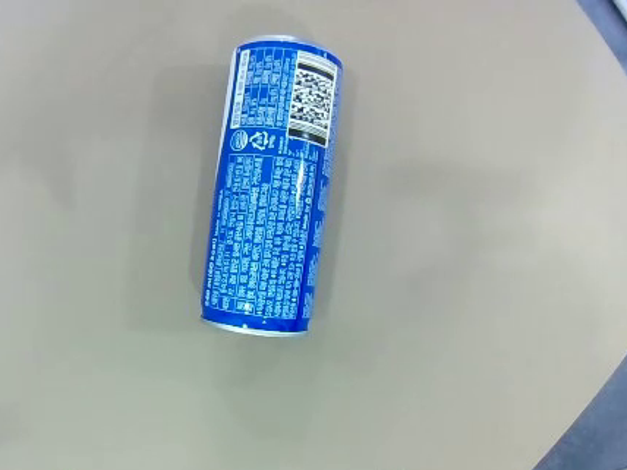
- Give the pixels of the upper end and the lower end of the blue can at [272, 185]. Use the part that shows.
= [288, 37] and [255, 334]
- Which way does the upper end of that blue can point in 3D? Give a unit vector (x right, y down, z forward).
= (0.12, -0.99, 0.03)
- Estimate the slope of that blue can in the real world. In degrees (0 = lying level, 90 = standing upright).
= 1°
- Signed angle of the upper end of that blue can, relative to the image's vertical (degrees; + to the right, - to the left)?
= 6
